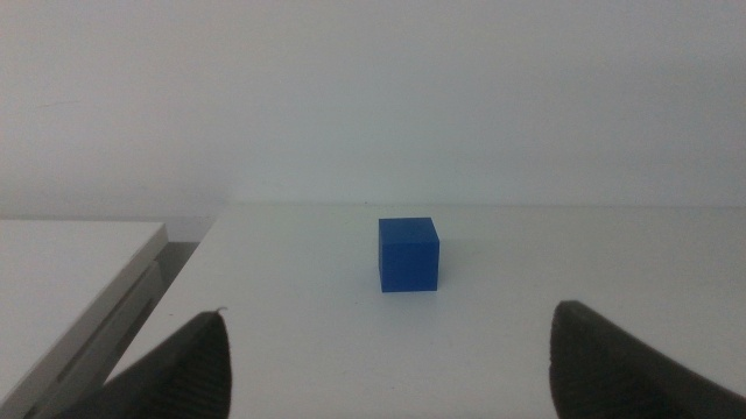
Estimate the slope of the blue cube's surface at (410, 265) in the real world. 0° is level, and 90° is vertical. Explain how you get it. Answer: Normal (right, down, forward): [0.09, 0.53, -0.84]
Up: [0.00, -0.90, -0.44]
Result: 84 degrees.
